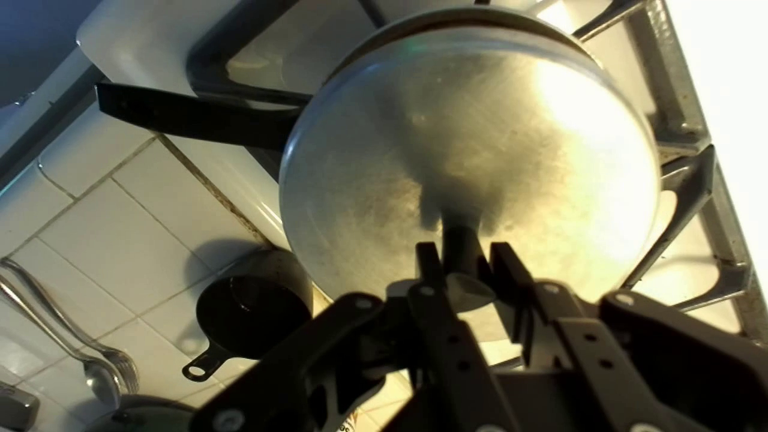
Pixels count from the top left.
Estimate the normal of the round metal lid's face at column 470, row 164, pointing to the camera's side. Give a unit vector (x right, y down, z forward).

[-0.11, 0.60, -0.79]

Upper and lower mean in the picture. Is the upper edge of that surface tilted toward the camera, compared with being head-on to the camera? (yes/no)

Yes

